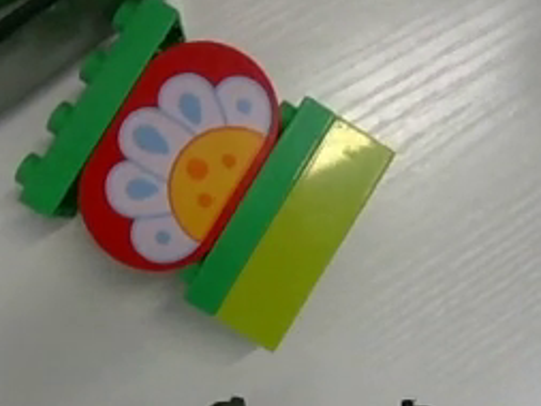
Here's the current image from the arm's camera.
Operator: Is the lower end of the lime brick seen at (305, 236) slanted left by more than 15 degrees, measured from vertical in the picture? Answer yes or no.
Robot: Yes.
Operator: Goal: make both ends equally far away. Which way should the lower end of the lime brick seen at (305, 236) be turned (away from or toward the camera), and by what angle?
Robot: Turn it away from the camera by 1 degree.
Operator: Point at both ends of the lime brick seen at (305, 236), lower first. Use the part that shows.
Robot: (241, 334) and (370, 137)
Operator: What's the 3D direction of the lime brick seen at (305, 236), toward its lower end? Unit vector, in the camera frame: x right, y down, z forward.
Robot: x=-0.55, y=0.83, z=-0.03
